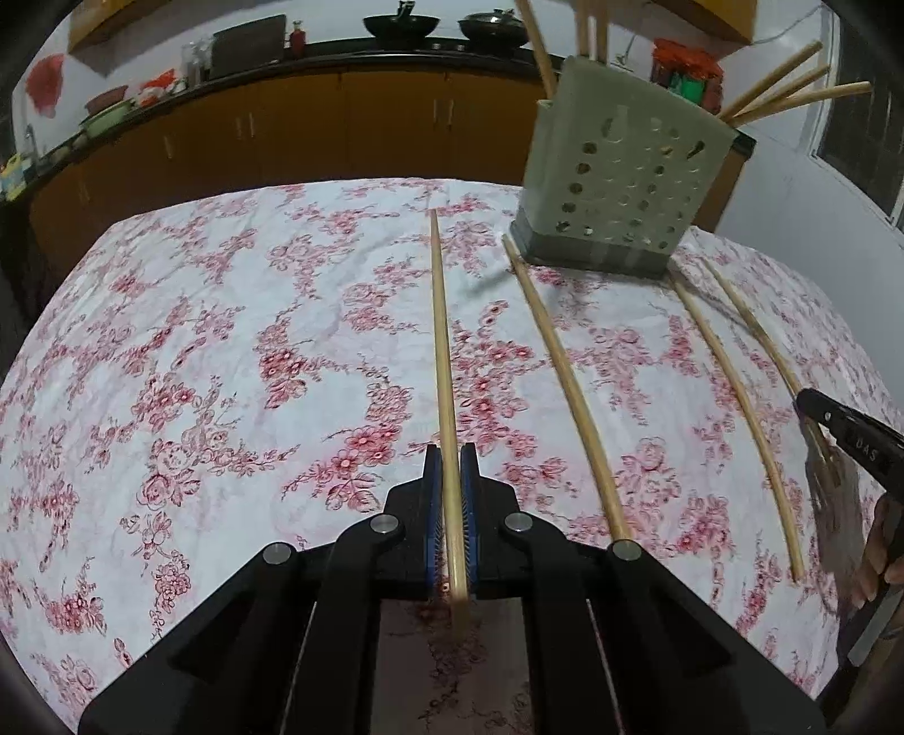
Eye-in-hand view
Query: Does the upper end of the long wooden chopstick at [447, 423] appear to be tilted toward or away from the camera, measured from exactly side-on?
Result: Away
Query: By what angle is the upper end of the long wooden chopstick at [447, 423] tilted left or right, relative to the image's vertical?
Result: 4 deg left
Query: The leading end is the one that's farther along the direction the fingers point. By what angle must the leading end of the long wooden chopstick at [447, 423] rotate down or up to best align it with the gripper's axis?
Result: Turn it 32 deg down
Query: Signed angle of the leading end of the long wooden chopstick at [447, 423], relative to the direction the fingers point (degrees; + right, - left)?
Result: -4
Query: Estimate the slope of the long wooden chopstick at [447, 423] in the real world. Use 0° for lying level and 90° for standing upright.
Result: 4 deg
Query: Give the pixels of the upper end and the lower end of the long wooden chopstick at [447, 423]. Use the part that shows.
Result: [433, 209] and [463, 634]
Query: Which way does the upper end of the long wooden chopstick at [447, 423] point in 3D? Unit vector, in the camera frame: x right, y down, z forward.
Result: [-0.07, -0.73, 0.68]
